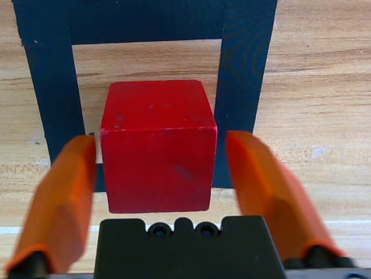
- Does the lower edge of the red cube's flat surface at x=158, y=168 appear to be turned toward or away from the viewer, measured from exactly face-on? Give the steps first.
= Normal (right, down, forward): x=0.12, y=0.54, z=-0.84
Result: Away
